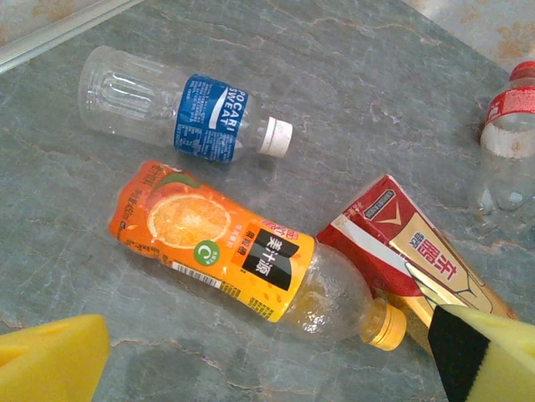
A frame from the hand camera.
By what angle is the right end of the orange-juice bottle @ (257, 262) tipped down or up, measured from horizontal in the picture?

Down by 28 deg.

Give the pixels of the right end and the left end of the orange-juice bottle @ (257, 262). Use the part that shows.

(401, 340) and (122, 188)

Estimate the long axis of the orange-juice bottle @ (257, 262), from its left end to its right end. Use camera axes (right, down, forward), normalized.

[0.88, 0.48, 0.04]

